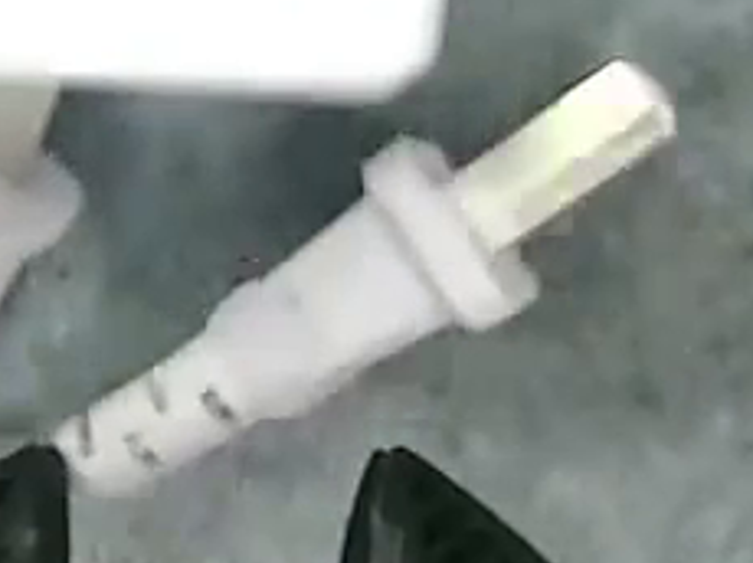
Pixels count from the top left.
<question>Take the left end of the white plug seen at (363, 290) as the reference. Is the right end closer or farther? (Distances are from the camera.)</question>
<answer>Closer.</answer>
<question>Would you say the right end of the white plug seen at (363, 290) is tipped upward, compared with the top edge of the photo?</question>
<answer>Yes.</answer>
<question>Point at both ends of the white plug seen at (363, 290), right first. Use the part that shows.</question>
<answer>(660, 89) and (81, 482)</answer>
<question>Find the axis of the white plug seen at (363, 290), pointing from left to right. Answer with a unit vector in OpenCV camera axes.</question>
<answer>(0.79, -0.54, -0.30)</answer>
